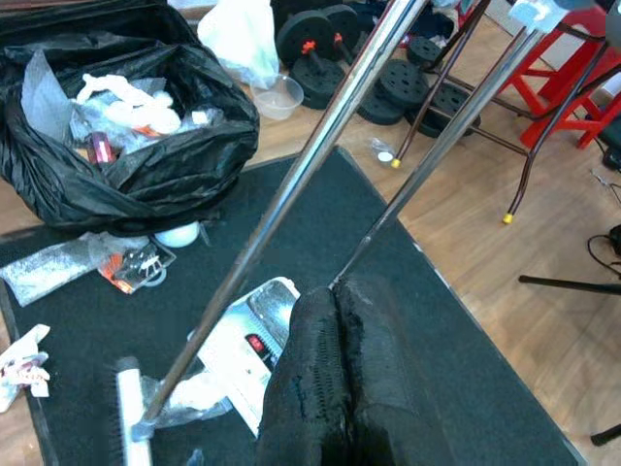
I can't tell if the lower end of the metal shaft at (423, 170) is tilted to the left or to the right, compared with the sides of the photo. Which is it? left
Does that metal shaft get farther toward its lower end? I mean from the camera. yes
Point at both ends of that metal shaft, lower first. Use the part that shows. (332, 284) and (535, 28)
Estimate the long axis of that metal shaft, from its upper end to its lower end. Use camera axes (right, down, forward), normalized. (-0.31, 0.54, 0.78)
